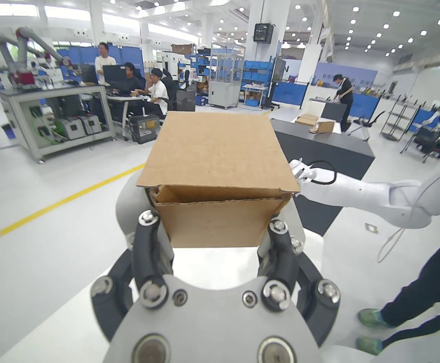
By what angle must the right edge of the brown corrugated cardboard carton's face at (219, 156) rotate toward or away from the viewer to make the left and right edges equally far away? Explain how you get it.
Normal (right, down, forward): [0.09, -0.66, -0.75]
Result: turn it toward the viewer by 7°
